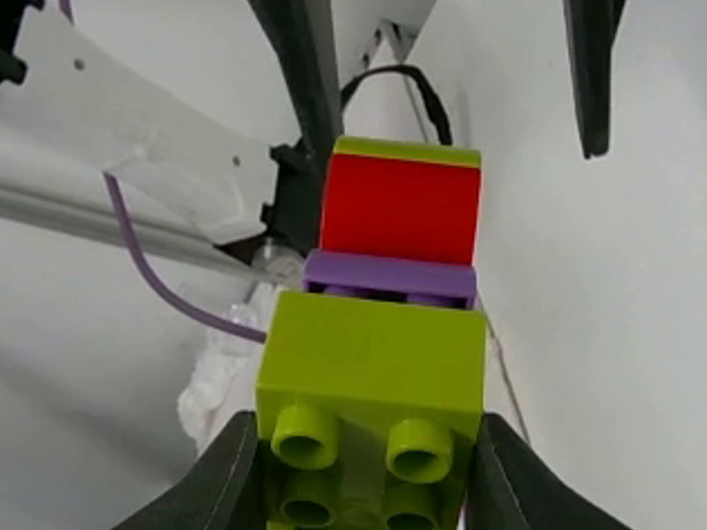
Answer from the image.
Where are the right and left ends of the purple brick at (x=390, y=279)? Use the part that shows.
(x=476, y=289) and (x=305, y=269)

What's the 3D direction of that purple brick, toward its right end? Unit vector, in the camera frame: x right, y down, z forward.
[0.98, 0.11, -0.17]

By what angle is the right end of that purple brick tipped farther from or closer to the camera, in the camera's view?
7 degrees closer

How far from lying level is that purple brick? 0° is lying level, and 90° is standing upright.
58 degrees

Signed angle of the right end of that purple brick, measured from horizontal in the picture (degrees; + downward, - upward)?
7

